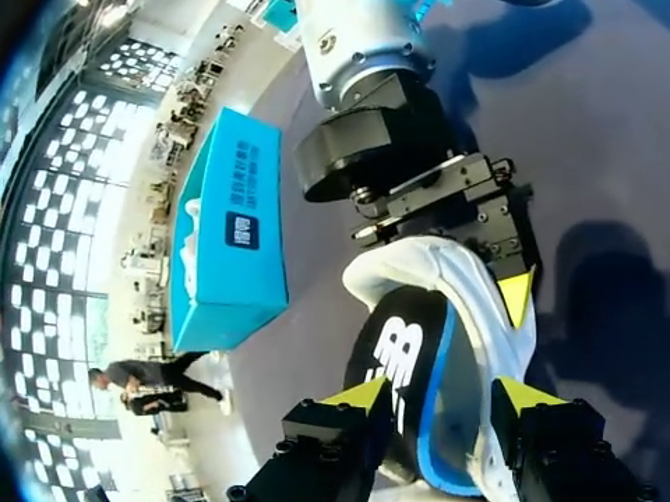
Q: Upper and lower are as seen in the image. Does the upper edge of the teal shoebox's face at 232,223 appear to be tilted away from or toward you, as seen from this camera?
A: away
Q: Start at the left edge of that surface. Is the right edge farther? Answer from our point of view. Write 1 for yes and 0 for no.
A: 1
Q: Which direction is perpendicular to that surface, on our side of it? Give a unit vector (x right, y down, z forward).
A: (0.60, -0.44, -0.67)
